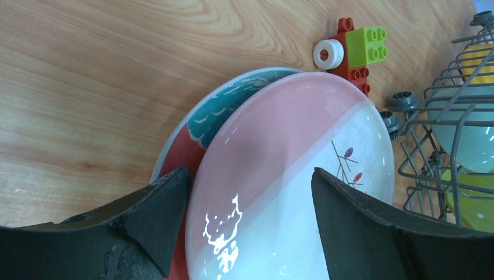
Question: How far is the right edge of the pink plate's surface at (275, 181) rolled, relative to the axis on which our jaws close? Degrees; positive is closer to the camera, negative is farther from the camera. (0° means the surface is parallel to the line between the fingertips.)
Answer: -33

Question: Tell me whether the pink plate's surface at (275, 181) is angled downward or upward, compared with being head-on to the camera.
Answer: Down

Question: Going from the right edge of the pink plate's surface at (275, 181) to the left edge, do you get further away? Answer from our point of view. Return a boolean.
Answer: False

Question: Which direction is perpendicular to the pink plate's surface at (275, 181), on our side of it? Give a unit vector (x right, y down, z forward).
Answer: x=0.53, y=0.10, z=-0.84

